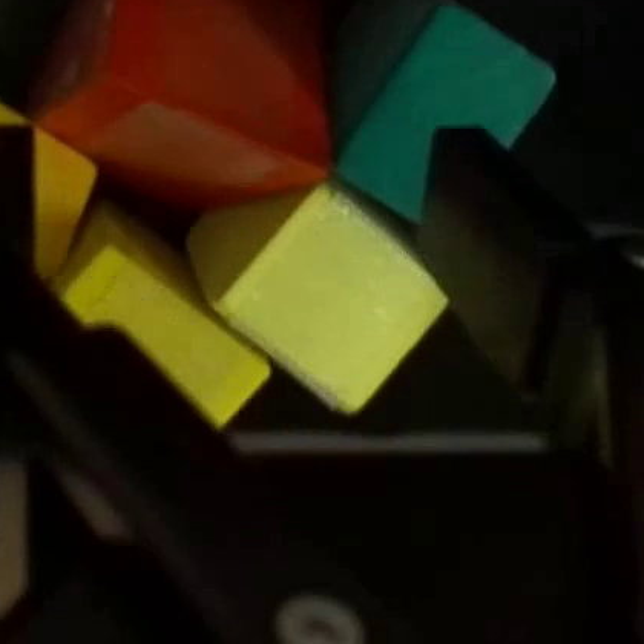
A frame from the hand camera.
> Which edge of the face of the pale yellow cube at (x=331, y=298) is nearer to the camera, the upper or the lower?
Upper.
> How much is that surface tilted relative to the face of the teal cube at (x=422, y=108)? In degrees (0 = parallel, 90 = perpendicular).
3 deg.
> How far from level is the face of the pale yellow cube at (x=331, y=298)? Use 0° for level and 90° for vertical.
1 deg.
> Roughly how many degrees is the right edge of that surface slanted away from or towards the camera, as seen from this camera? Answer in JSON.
{"direction": "away", "degrees": 20}
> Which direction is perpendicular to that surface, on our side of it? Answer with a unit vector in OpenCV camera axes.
(0.30, 0.43, -0.85)
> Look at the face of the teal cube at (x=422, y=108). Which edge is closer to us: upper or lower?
Upper.
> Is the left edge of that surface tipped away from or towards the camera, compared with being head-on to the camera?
Towards.
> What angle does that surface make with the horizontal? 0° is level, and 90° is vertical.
4 deg.
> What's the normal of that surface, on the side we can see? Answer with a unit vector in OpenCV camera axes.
(0.26, 0.44, -0.86)
